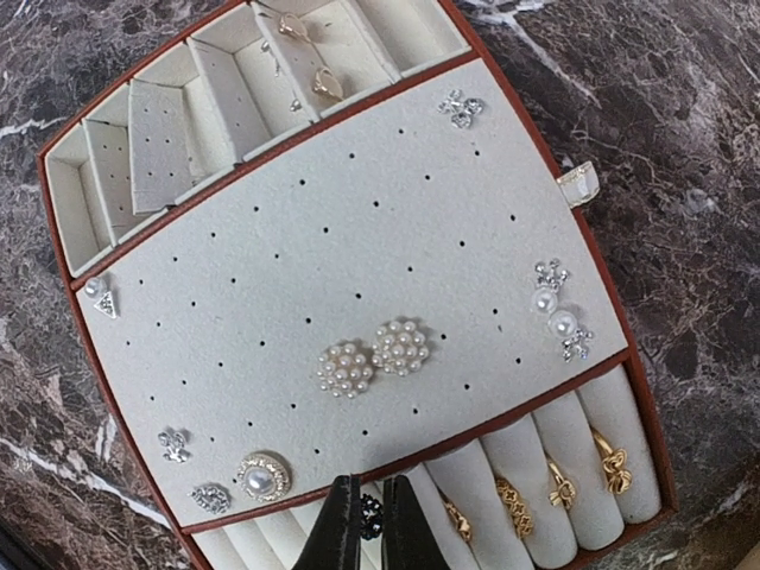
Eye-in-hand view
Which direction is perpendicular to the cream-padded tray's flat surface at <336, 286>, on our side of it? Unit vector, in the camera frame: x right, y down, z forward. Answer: [-0.11, 0.00, -0.99]
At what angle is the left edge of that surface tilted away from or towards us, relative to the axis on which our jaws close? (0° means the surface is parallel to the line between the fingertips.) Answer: away from us by 7°
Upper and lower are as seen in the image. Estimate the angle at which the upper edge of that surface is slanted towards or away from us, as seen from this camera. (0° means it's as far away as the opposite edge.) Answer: 0°
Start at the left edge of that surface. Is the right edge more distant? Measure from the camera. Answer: nope
